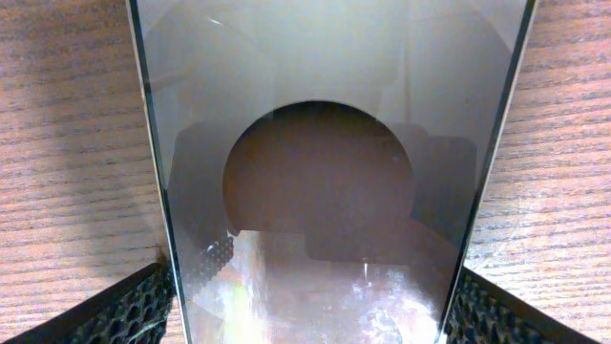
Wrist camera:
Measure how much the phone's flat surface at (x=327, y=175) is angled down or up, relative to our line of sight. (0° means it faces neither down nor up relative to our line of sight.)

down by 22 degrees

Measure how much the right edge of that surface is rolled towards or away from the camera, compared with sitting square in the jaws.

0 degrees

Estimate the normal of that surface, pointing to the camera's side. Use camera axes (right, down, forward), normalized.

(-0.02, 0.37, -0.93)

